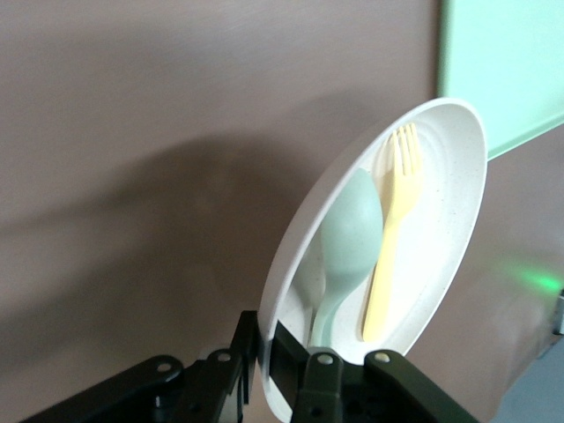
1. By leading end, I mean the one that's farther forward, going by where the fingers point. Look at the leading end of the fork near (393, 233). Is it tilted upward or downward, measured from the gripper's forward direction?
Down
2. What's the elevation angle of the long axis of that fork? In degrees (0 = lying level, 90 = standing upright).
6 degrees
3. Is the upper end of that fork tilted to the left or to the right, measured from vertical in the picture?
Right
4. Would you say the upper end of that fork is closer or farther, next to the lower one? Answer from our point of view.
Closer
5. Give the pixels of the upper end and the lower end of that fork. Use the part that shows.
(417, 124) and (368, 342)
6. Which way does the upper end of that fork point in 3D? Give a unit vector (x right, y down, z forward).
(0.06, -0.91, -0.41)
